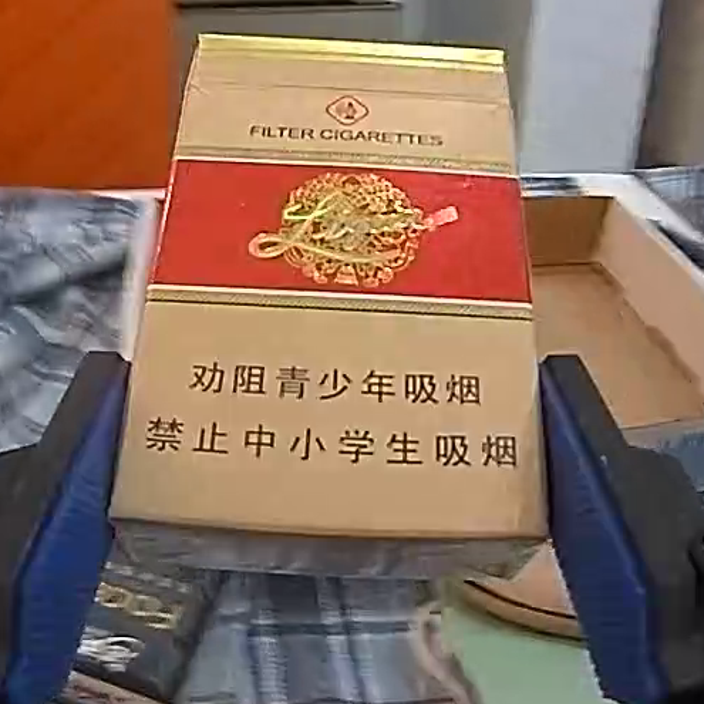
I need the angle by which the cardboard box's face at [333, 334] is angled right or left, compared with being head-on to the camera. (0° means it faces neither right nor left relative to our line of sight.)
Right by 2°.
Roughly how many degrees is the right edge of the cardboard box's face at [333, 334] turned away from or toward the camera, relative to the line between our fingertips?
Away by 1°.
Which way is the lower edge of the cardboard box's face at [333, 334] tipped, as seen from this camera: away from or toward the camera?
Toward.
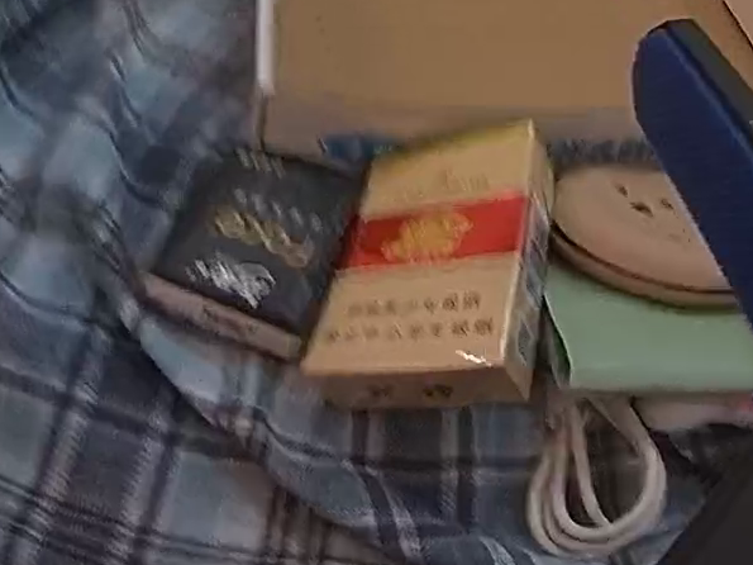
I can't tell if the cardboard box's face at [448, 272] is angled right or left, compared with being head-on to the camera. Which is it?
Left.
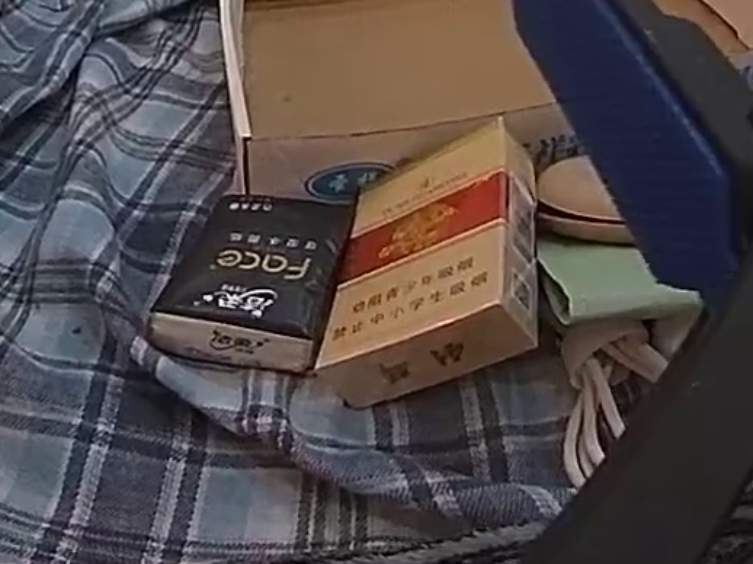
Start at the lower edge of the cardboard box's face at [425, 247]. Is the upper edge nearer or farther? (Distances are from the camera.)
Farther.
